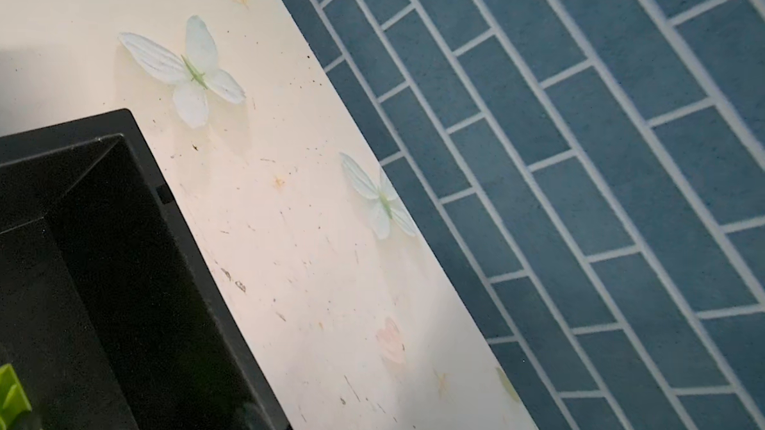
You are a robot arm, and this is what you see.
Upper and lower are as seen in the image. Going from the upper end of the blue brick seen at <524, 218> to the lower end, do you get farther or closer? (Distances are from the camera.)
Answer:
farther
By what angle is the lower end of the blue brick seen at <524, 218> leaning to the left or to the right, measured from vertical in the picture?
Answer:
right by 33 degrees
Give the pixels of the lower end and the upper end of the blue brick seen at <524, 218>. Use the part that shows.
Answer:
<593, 326> and <465, 127>
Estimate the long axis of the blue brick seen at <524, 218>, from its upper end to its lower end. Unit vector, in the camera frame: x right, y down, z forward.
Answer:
(0.47, 0.86, 0.19)
